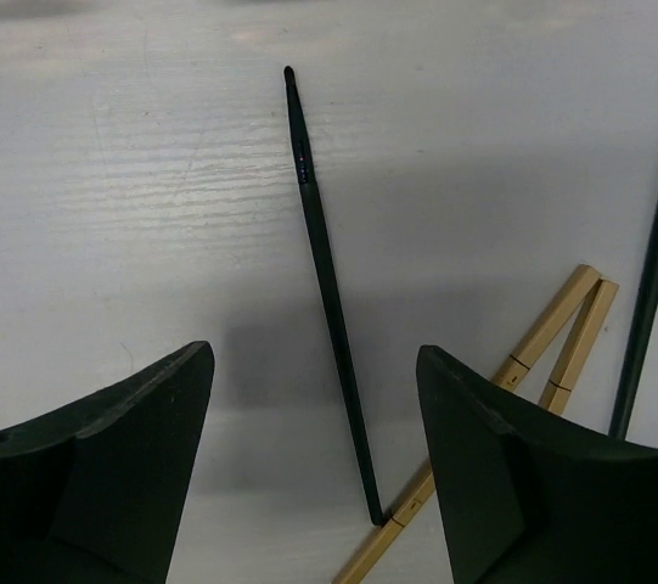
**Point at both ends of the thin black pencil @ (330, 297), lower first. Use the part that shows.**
(377, 525) and (283, 68)

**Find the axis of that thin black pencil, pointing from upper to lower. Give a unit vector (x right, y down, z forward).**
x=0.20, y=0.96, z=0.18

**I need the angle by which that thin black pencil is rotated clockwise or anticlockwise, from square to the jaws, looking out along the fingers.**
anticlockwise by 15°

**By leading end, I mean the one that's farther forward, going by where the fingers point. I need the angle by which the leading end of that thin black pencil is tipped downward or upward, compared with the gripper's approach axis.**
up by 51°

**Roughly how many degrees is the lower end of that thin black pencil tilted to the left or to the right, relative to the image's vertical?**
right by 12°

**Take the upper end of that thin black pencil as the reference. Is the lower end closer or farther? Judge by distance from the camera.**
farther

